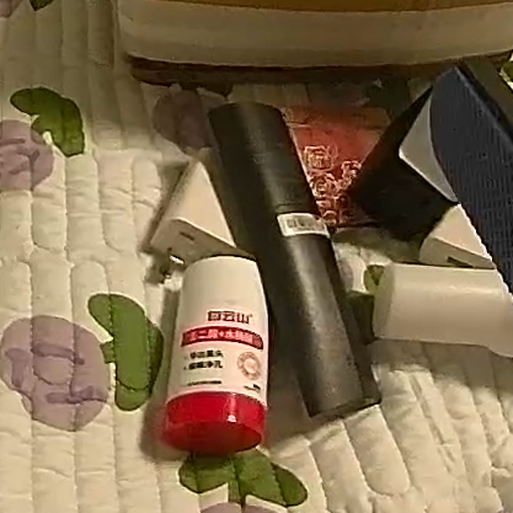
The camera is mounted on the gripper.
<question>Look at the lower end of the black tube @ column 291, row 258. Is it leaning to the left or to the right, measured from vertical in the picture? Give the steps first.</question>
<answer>Ends: lower column 346, row 415; upper column 234, row 99
Result: right</answer>
